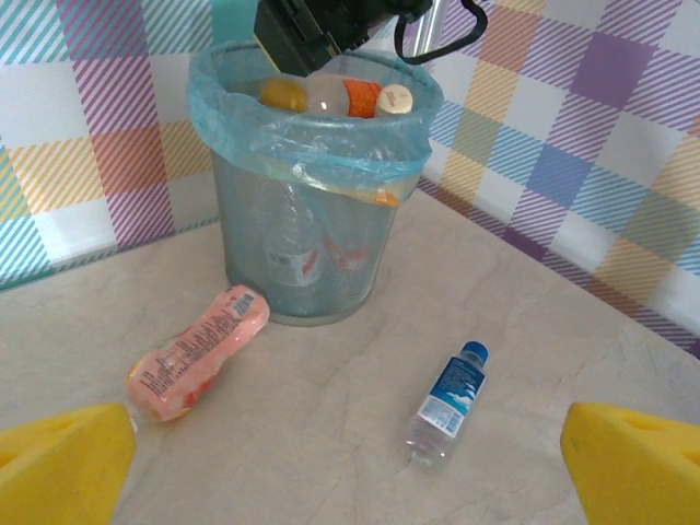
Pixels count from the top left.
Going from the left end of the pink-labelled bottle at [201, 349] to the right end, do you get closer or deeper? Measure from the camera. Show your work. Ends: right [258, 293]; left [137, 412]
Axis, left to right (right, down, forward): (0.43, -0.52, 0.74)
Result: Deeper.
